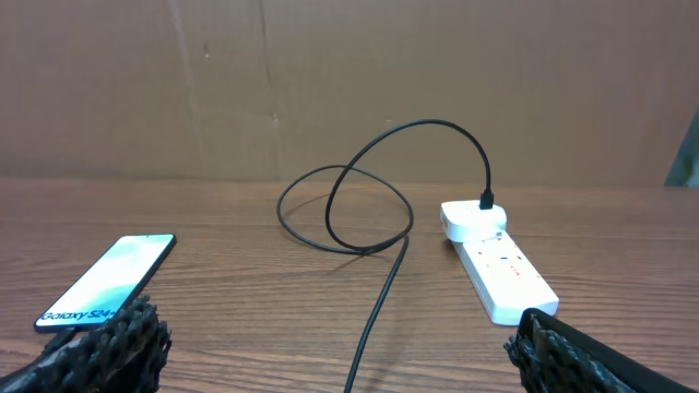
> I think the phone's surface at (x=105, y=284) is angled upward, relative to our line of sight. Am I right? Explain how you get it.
Normal (right, down, forward): [-0.04, -0.90, -0.44]
Result: Yes
